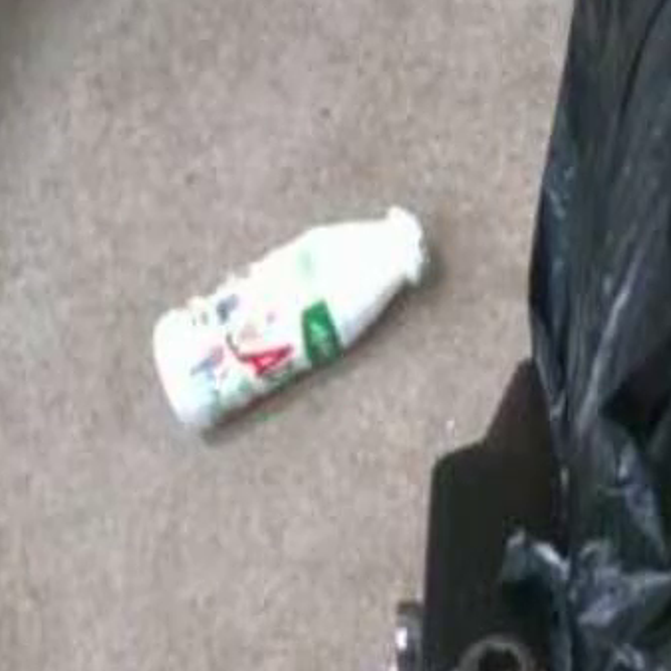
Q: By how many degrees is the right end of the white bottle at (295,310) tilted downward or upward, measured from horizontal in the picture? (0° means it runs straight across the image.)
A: Up by 32°
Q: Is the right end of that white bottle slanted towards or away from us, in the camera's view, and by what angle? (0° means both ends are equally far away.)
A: Away by 4°
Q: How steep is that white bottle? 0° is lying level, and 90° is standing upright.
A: 3°
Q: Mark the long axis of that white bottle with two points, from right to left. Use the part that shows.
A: (422,231) and (165,391)
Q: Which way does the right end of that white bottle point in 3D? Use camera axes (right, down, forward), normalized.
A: (0.90, -0.43, 0.10)
